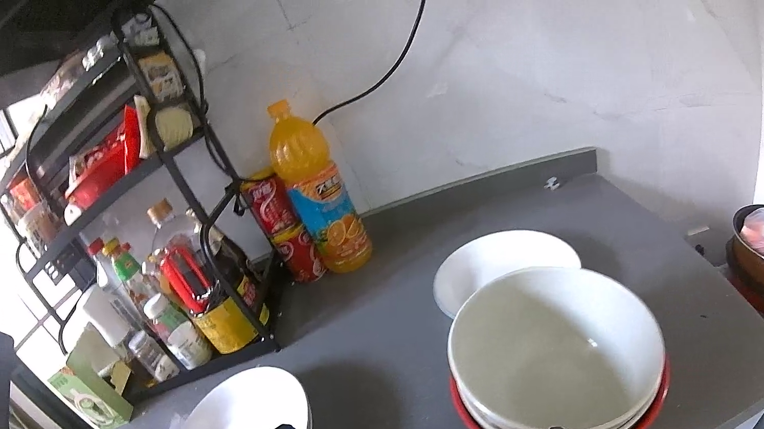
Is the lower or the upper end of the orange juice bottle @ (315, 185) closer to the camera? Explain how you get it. Ends: upper (275, 102); lower (356, 268)
Axis, lower to upper (right, down, forward): x=-0.37, y=-0.87, z=-0.33
Result: Upper
